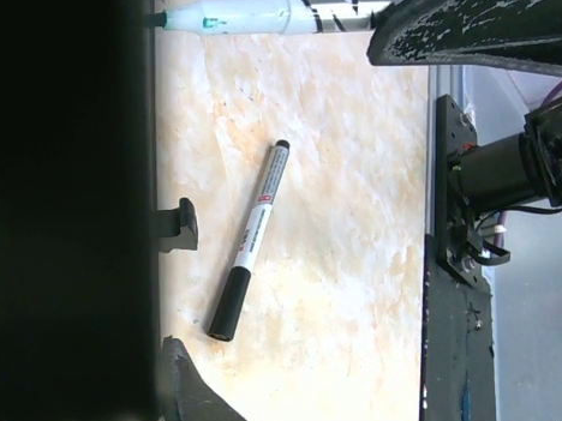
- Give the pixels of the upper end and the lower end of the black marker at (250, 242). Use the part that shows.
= (284, 140) and (218, 339)
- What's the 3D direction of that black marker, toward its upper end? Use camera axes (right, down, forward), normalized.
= x=0.20, y=-0.72, z=0.66
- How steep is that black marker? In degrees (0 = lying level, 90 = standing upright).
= 0 degrees
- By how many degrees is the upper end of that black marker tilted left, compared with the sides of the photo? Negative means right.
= -18
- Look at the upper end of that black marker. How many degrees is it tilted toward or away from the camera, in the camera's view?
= 39 degrees away
